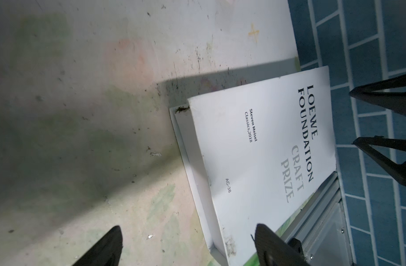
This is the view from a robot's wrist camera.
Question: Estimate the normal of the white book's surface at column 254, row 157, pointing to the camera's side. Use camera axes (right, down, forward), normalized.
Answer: [0.56, -0.04, -0.83]

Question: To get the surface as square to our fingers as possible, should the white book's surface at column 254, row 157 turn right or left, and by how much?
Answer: Turn it left by 30°

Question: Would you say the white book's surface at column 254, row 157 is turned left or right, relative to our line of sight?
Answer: Right

